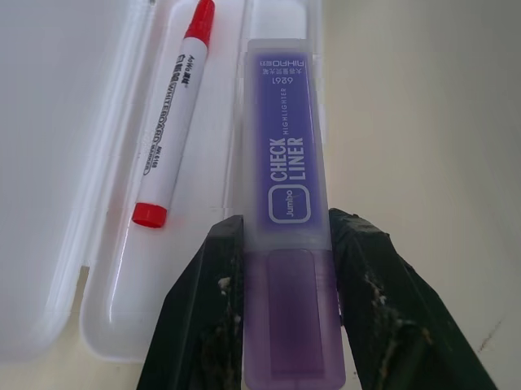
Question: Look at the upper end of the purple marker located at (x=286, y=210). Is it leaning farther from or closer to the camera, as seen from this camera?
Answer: Farther

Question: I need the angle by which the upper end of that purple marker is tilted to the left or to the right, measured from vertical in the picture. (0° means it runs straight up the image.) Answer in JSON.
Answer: {"direction": "left", "degrees": 4}

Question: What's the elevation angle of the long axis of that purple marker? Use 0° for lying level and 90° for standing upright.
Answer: 3 degrees

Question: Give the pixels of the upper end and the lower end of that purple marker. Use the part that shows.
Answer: (x=275, y=38) and (x=297, y=389)

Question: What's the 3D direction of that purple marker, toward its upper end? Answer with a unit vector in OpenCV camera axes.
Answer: (-0.03, -0.93, 0.38)

